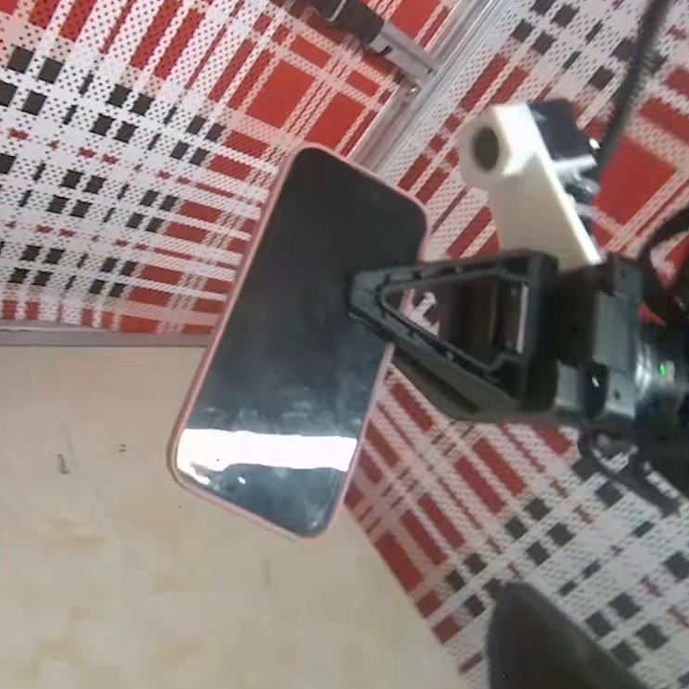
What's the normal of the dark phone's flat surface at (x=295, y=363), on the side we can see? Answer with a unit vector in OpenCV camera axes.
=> (0.42, -0.10, -0.90)
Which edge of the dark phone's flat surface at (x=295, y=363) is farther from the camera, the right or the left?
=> right
